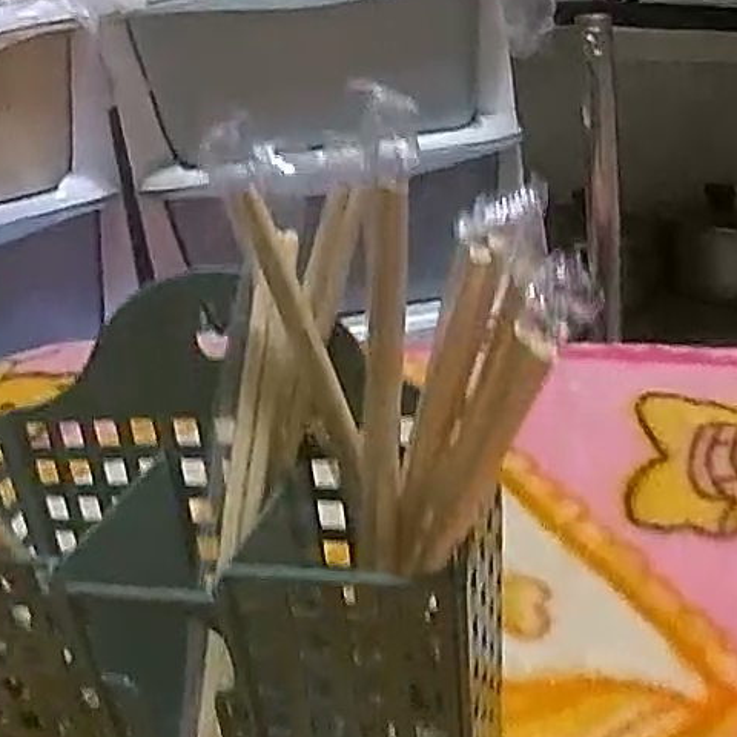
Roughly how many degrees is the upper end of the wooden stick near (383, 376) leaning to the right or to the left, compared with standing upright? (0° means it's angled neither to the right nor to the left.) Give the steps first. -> Ends: upper (386, 183); lower (379, 570)
Axis, lower to upper (right, down, forward): (0.01, -0.94, -0.34)
Up: (-0.12, -0.93, -0.35)
Result: 7° to the right
